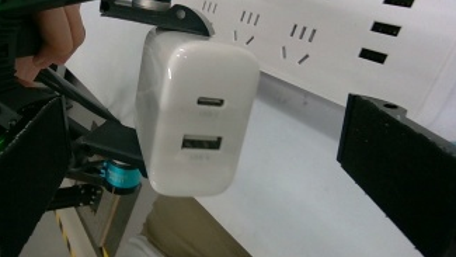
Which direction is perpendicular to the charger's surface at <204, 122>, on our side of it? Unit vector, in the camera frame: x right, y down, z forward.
[0.27, 0.40, -0.88]

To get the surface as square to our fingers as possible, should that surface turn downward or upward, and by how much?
turn it down by 1°

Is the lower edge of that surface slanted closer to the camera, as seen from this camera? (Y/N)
N

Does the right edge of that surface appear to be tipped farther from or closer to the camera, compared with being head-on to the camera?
farther

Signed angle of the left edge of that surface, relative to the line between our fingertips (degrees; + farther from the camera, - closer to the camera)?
-6

